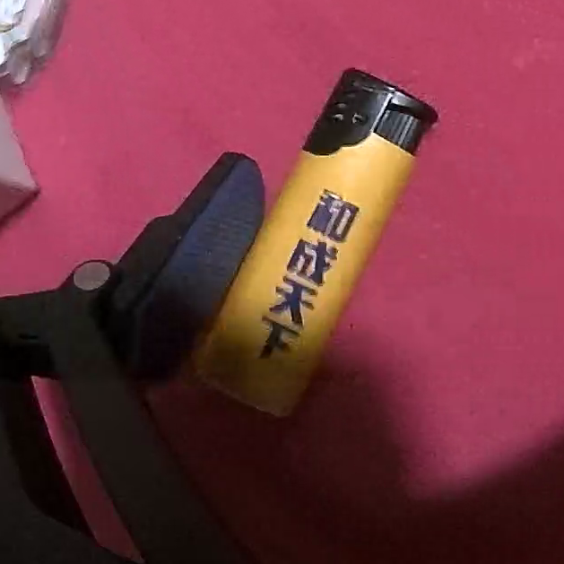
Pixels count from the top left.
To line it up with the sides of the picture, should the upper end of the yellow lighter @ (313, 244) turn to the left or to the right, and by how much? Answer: Turn it 25 degrees to the left
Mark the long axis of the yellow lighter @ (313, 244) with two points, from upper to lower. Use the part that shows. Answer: (391, 84) and (241, 404)
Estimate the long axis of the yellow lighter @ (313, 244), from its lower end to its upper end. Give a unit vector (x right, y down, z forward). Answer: [0.43, -0.89, -0.15]
